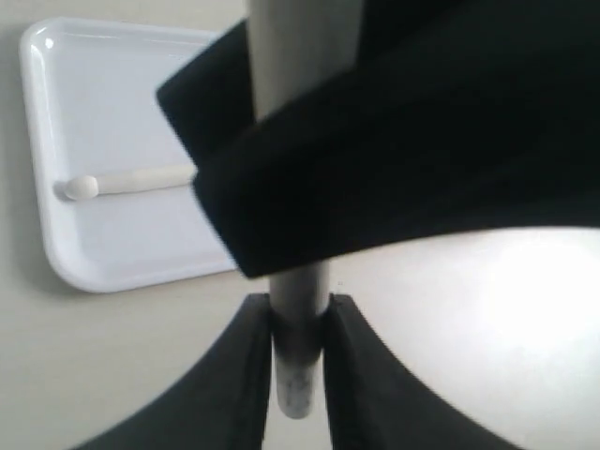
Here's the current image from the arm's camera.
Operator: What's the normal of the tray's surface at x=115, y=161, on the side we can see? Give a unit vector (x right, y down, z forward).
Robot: x=0.45, y=-0.36, z=-0.82
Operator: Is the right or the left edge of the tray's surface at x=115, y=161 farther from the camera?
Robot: right
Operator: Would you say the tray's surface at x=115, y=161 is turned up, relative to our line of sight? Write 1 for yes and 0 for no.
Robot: 1
